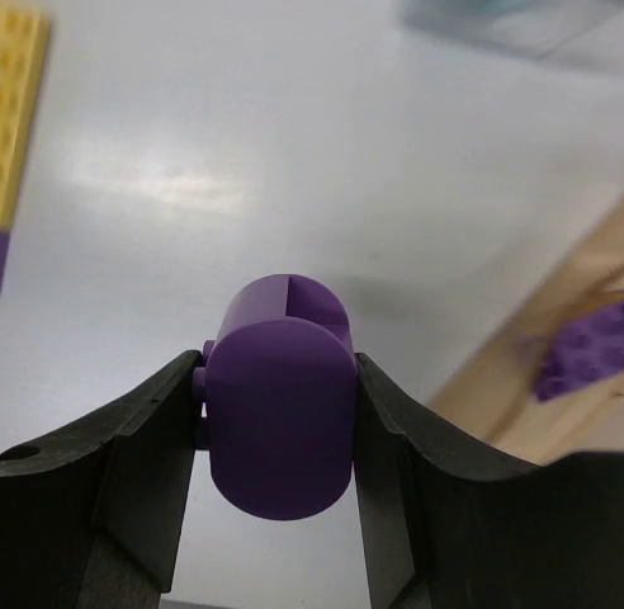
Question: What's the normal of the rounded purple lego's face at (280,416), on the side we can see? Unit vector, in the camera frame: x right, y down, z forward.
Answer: [-0.04, 0.31, -0.95]

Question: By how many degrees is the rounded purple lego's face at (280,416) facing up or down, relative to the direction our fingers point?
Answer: Up by 32 degrees

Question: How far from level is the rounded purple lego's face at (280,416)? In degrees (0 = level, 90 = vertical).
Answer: 10 degrees

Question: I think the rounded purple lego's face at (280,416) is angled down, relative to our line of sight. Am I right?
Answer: Yes

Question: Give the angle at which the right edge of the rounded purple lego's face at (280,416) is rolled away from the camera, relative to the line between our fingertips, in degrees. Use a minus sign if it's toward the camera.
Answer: -4

